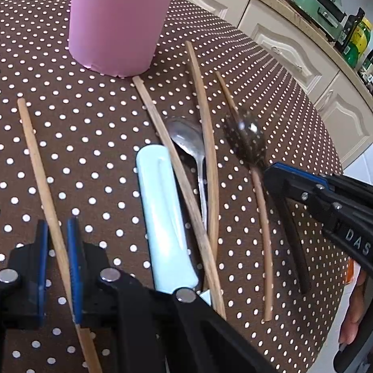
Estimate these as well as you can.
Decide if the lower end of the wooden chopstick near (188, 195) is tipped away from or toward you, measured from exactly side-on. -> toward
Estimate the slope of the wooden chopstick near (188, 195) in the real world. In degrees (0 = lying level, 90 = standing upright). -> 3°
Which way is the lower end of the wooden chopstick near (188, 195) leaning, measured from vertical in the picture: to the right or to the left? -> right
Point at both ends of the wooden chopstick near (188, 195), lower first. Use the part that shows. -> (220, 320) and (134, 76)
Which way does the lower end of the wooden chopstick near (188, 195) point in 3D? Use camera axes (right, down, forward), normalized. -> [0.35, 0.87, -0.34]
